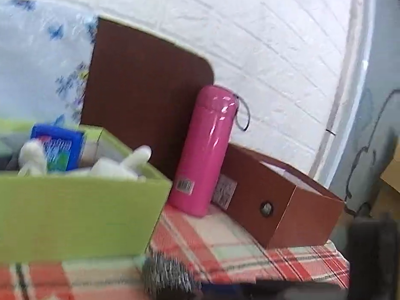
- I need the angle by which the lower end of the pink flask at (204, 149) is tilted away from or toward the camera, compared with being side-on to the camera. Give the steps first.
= Ends: lower (185, 212); upper (219, 86)
Axis, upper to lower (right, down, forward): (-0.29, 0.95, -0.06)
Result: 4° toward the camera
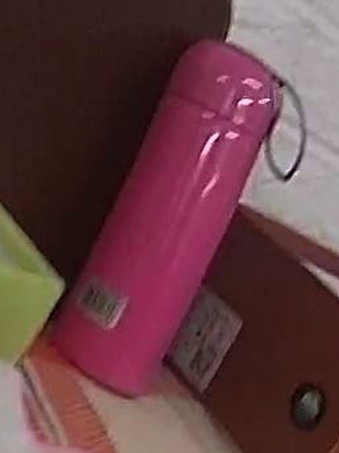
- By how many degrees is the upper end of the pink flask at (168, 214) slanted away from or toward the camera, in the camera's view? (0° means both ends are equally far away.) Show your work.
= Ends: upper (242, 51); lower (83, 374)
Axis, lower to upper (right, down, forward): (0.49, -0.87, 0.02)
Result: 2° away from the camera
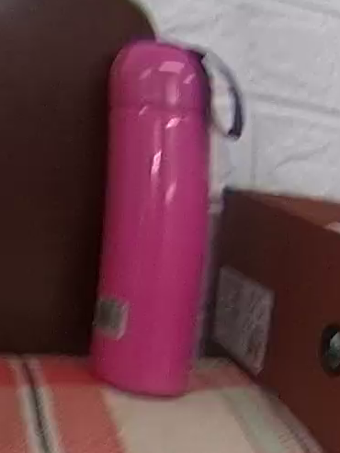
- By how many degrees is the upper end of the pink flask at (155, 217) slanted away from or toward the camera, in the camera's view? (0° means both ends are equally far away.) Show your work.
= Ends: upper (151, 40); lower (138, 393)
Axis, lower to upper (right, down, forward): (0.09, -1.00, 0.03)
Result: 3° away from the camera
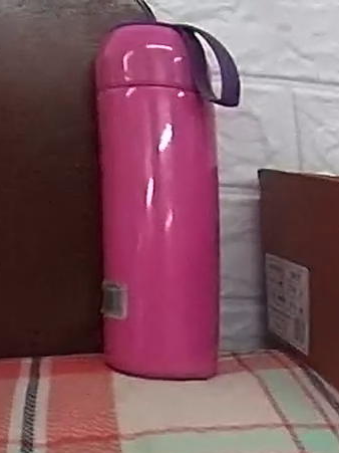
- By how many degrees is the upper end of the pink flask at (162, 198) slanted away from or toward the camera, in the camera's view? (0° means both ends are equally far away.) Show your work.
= Ends: upper (157, 22); lower (154, 377)
Axis, lower to upper (right, down, forward): (0.07, -1.00, 0.07)
Result: 6° away from the camera
